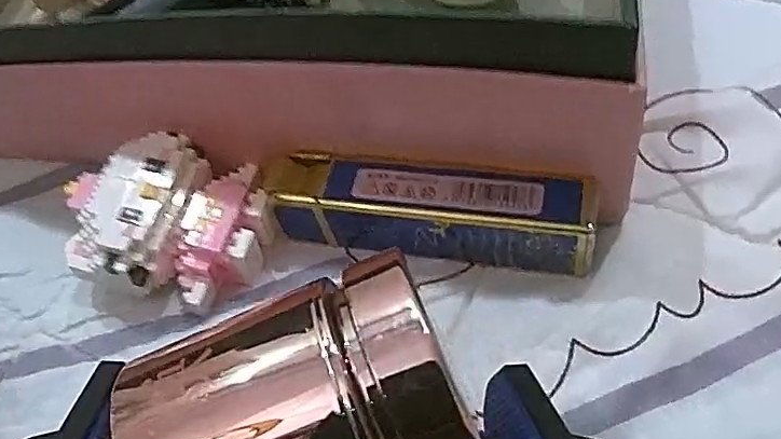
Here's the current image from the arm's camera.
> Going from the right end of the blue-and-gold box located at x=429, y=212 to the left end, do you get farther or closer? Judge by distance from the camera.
Farther
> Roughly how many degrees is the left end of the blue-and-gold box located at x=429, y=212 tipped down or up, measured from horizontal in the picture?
5 deg up
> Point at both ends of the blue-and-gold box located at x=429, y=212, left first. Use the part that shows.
x=262, y=196 and x=596, y=228
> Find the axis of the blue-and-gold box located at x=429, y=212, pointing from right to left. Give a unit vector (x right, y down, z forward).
x=-0.95, y=-0.10, z=0.28
